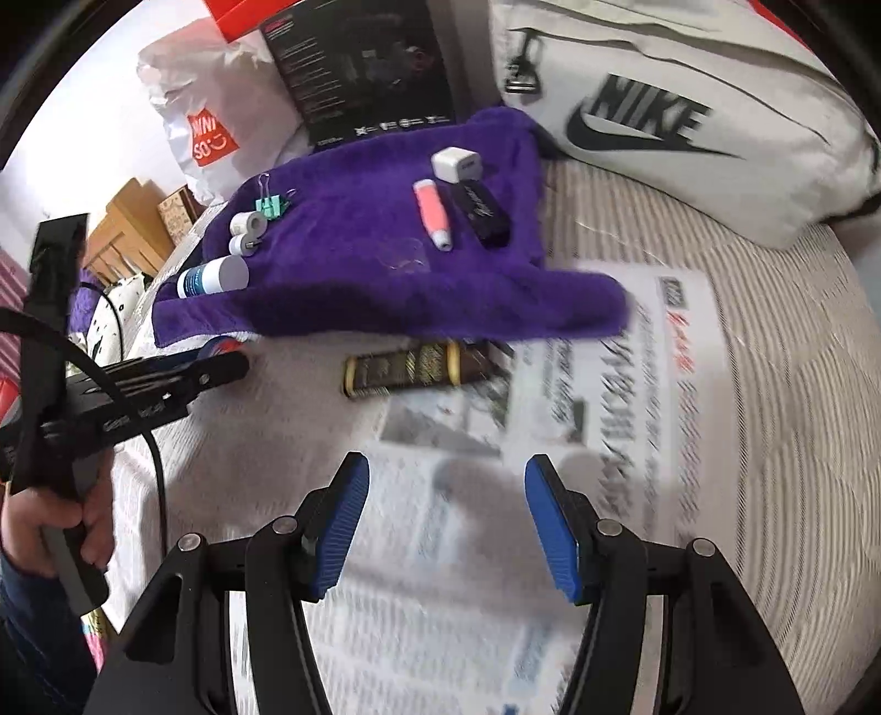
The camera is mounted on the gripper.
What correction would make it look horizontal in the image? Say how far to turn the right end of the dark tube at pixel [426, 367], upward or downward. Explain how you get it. Ends: right [511, 355]; left [340, 379]
Result: Turn it down by 8°.
